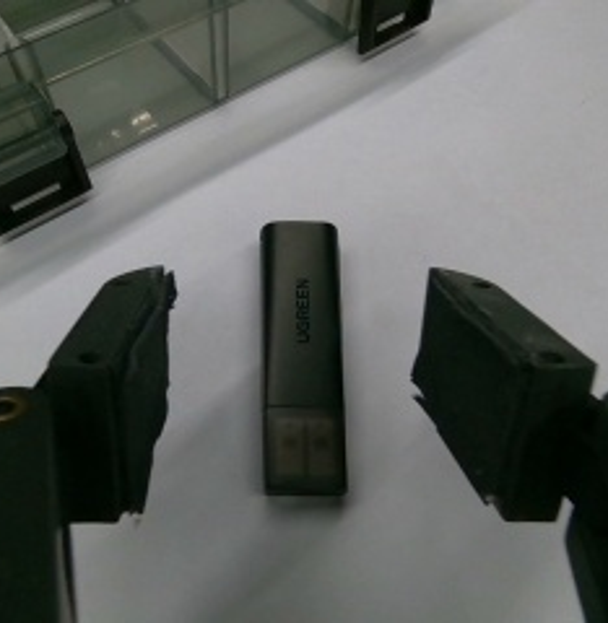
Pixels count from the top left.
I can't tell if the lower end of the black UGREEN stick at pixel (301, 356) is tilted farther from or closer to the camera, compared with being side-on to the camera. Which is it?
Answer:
Closer.
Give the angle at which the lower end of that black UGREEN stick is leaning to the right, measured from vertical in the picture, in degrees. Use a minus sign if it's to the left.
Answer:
1
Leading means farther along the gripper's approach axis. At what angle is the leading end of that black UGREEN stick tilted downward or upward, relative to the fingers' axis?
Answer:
48 degrees up.
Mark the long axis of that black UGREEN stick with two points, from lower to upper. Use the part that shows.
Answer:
(302, 496) and (299, 221)
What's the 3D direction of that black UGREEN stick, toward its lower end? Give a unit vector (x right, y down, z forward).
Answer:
x=0.01, y=0.91, z=-0.42
